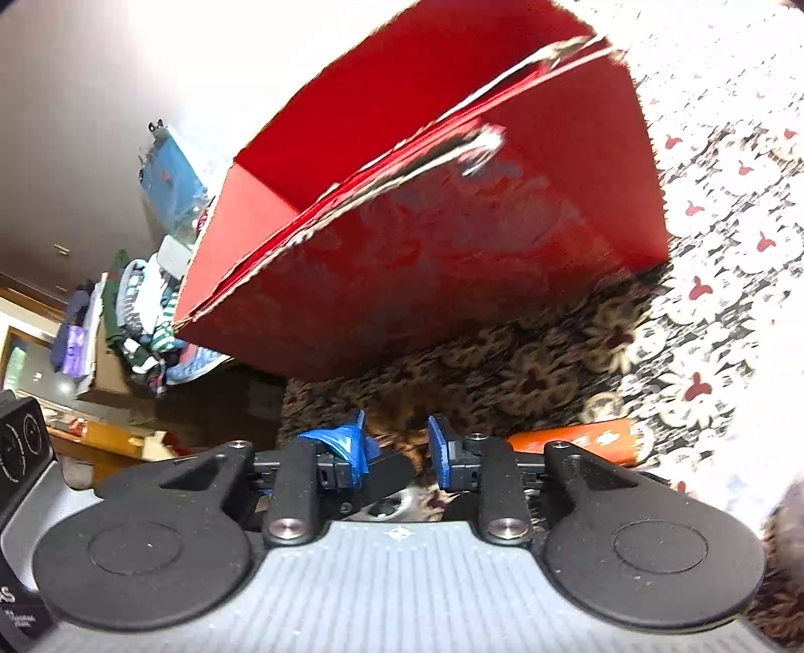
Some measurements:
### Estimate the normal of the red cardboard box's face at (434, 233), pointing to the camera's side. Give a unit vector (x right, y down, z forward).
x=0.03, y=0.89, z=-0.45

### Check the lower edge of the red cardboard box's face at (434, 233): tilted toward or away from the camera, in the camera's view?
away

